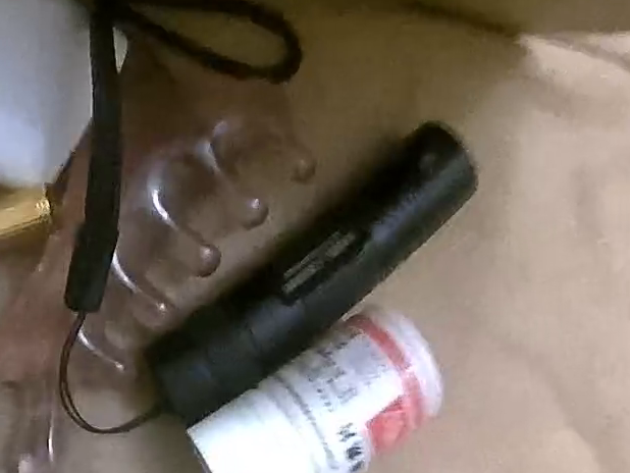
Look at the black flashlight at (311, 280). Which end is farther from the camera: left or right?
the right end

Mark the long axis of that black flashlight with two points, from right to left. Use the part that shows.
(461, 137) and (145, 409)

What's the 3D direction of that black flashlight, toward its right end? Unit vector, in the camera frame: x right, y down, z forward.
[0.74, -0.59, 0.31]

